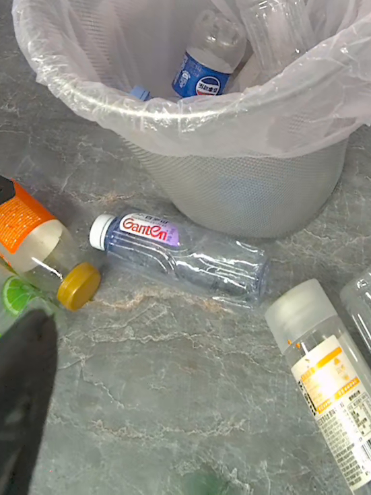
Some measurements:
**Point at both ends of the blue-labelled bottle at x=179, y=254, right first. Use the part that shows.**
x=265, y=285 and x=92, y=223

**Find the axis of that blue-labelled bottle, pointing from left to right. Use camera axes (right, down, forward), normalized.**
[0.92, 0.31, -0.26]

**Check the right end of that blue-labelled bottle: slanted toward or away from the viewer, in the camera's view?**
Toward the viewer.

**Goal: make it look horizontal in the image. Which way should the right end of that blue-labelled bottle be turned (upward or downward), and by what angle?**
Turn it upward by 20 deg.

